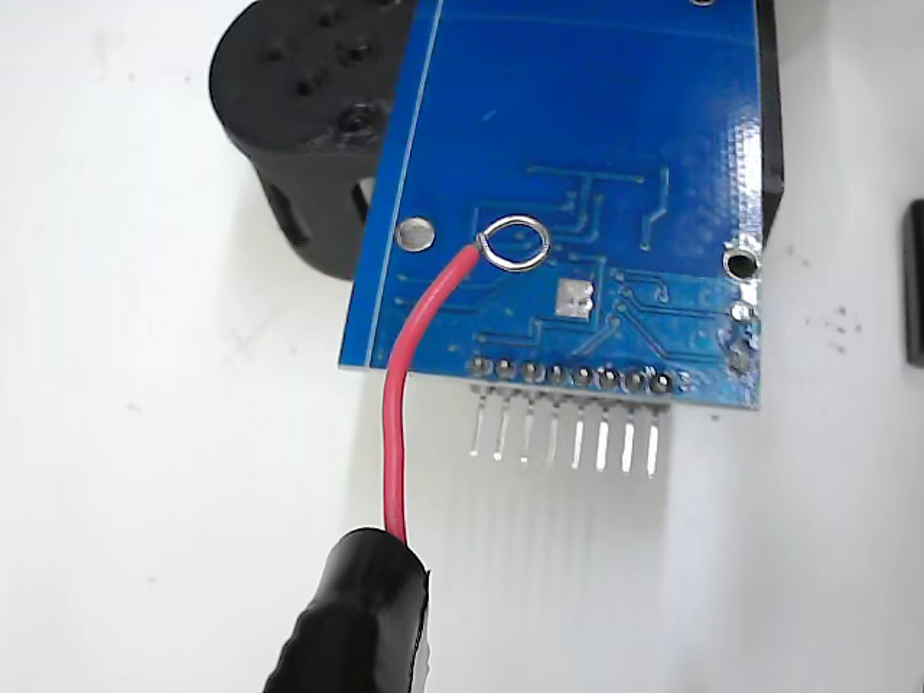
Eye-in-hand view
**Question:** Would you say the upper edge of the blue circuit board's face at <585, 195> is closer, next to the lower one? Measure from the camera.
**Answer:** No.

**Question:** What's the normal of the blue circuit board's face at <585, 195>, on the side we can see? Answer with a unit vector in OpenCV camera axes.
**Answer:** x=-0.08, y=-0.37, z=-0.93

